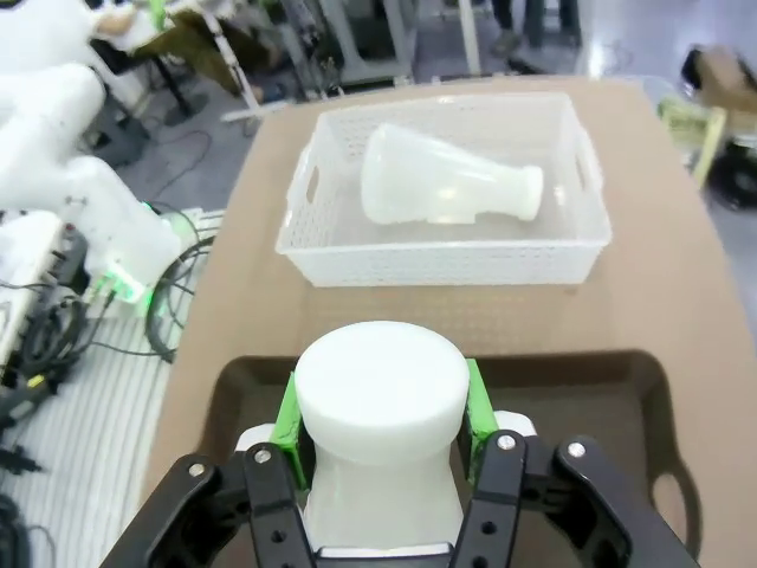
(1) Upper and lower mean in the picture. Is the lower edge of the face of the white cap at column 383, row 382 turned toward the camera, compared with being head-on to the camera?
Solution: yes
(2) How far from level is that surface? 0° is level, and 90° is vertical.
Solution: 33 deg
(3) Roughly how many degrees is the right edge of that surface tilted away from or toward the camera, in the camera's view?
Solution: 0 deg
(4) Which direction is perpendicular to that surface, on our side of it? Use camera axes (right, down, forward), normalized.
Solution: (-0.01, -0.90, -0.43)
